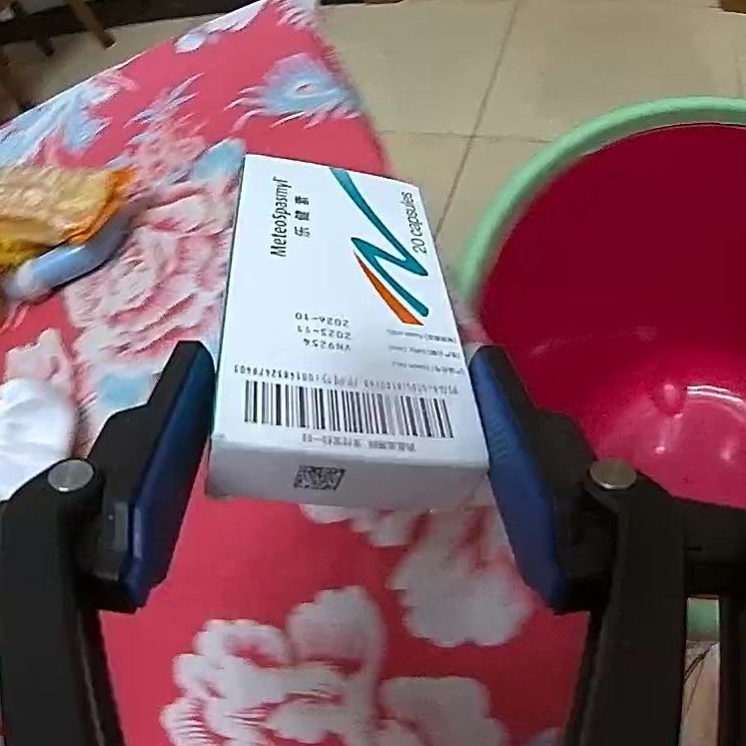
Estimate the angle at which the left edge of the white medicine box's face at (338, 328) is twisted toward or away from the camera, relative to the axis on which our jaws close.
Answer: Toward the camera by 16°.
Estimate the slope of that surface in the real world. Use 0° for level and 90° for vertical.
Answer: 33°.
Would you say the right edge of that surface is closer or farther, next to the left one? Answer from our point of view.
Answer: Farther.
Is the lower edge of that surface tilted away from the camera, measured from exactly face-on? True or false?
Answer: False.
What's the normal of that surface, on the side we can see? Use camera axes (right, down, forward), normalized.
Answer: x=0.31, y=-0.54, z=-0.78
